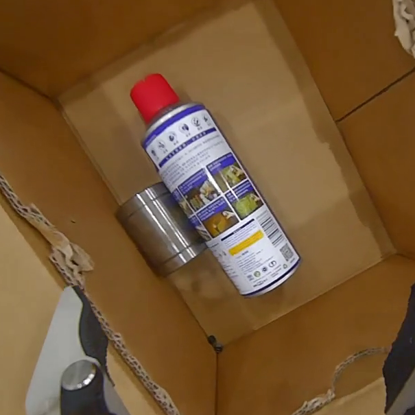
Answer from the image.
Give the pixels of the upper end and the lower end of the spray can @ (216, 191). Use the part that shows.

(142, 79) and (277, 286)

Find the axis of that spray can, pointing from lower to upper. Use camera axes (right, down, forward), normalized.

x=-0.55, y=-0.84, z=0.05

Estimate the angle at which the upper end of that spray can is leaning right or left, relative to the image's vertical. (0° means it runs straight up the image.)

33° left.

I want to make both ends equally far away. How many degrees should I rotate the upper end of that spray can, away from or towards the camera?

Turn it 5° towards the camera.

